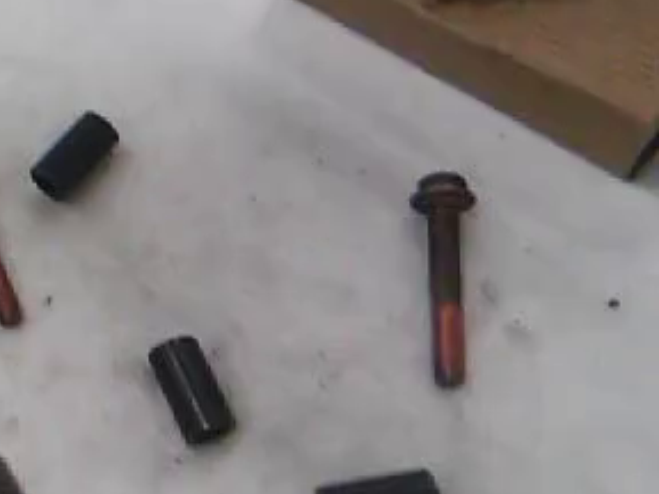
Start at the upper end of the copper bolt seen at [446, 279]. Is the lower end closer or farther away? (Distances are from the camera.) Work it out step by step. Ends: lower [449, 387]; upper [443, 172]
Axis, upper to lower (right, down, forward): [-0.01, 0.92, -0.39]
Result: closer
